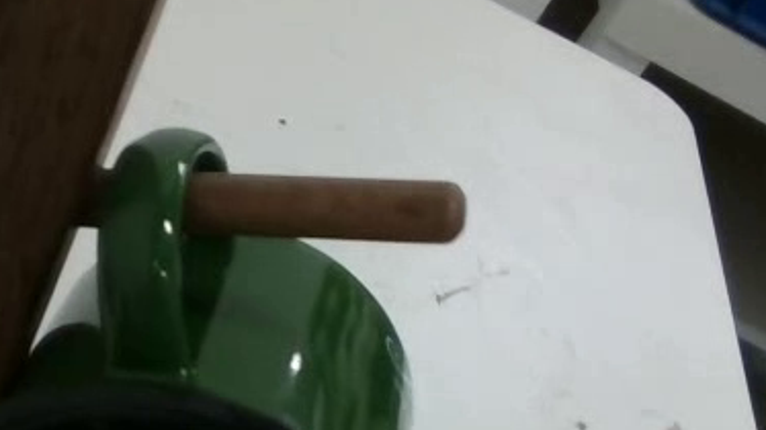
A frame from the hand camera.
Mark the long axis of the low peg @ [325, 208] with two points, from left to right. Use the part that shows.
[187, 201] and [466, 215]
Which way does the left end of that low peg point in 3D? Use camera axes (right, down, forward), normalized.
[-0.99, -0.06, 0.15]
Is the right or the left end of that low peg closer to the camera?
The right end
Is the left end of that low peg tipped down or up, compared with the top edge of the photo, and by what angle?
3° up
